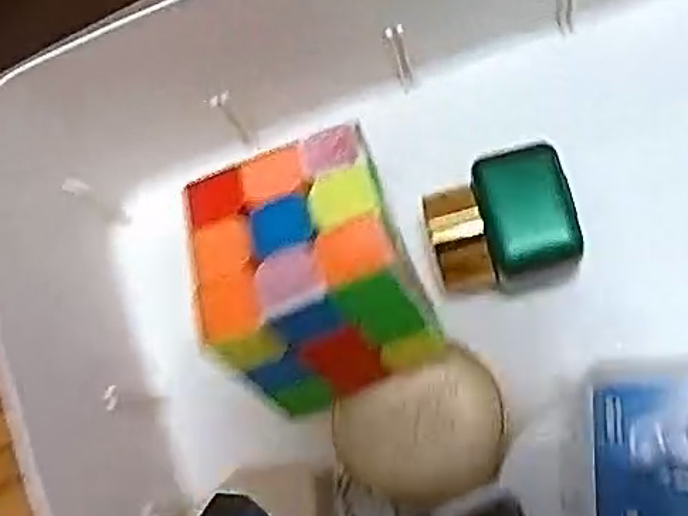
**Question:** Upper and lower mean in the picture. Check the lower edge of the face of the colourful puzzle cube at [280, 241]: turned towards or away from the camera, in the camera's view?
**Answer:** Towards.

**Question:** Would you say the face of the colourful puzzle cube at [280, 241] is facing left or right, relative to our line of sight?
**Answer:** Left.

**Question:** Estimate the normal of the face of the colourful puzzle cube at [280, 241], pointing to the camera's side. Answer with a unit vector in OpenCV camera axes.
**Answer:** (-0.32, -0.50, -0.80)

